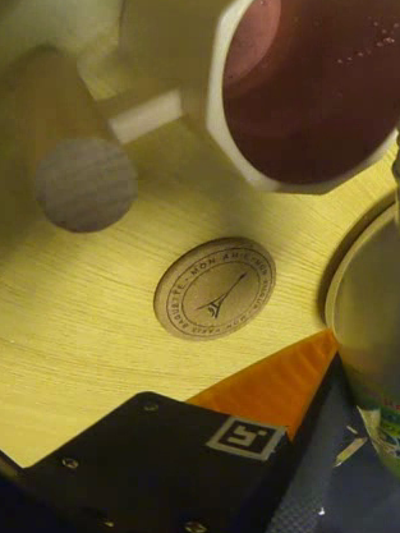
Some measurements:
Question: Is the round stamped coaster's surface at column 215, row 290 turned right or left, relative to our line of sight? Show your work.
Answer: Normal (right, down, forward): (0.46, 0.54, -0.71)
Result: Right

